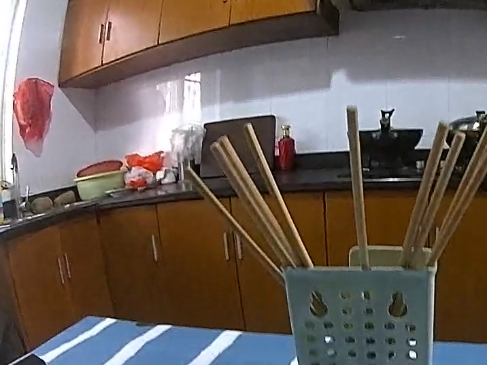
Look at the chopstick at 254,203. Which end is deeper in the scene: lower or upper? The lower end
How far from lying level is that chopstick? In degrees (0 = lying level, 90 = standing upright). 59°
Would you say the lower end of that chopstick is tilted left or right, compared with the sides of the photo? Right
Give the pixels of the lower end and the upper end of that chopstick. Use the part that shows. 292,267 and 218,139
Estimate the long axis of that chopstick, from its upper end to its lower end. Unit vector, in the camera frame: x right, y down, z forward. x=0.48, y=0.80, z=0.36
